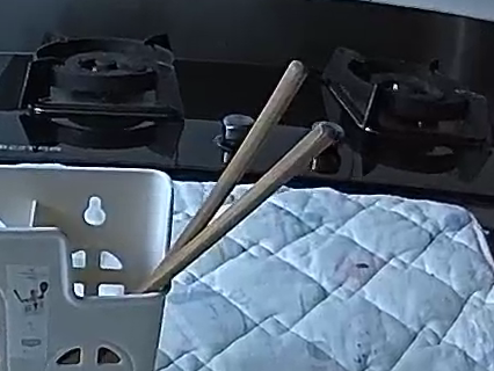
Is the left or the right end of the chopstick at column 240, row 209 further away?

The left end.

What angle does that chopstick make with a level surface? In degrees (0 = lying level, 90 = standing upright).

52 deg.

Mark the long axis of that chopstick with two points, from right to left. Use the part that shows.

column 335, row 125 and column 141, row 291

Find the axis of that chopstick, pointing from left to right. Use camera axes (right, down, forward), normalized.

(0.63, -0.53, -0.57)

